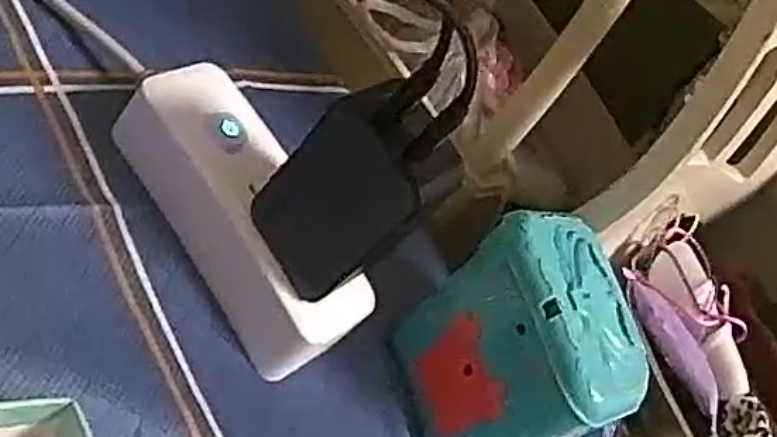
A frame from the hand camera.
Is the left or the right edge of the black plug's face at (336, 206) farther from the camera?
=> the left edge
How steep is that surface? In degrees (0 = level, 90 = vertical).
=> 87°
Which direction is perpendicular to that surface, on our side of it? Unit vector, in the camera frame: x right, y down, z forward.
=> [-0.47, 0.32, -0.82]
